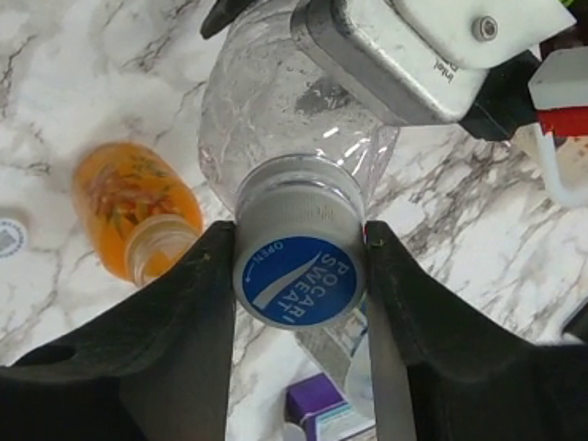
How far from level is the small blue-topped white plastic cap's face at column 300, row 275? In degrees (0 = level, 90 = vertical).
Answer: 28°
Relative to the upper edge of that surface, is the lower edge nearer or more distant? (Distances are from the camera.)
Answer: More distant
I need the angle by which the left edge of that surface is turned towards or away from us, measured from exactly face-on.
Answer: 0°
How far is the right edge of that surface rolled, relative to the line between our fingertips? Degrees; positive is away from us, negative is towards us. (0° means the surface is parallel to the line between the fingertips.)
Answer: 2
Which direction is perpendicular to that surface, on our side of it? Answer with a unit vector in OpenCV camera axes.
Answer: (-0.02, 0.51, -0.86)
